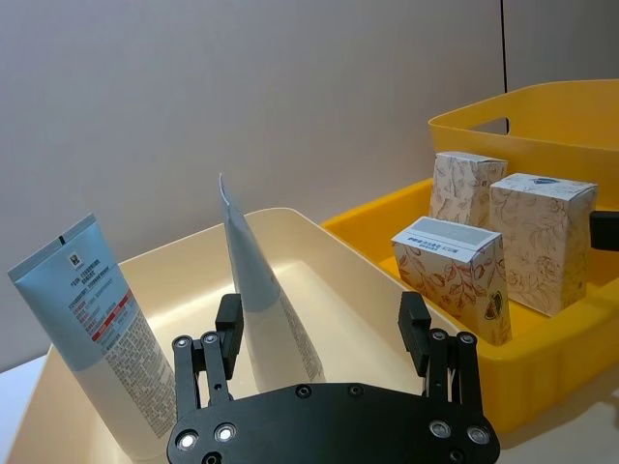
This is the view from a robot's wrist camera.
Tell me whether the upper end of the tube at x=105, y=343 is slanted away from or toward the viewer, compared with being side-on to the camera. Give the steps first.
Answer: Ends: upper x=43, y=232; lower x=167, y=454
Axis, lower to upper (right, down, forward): [-0.30, -0.91, -0.29]
Result: Toward.
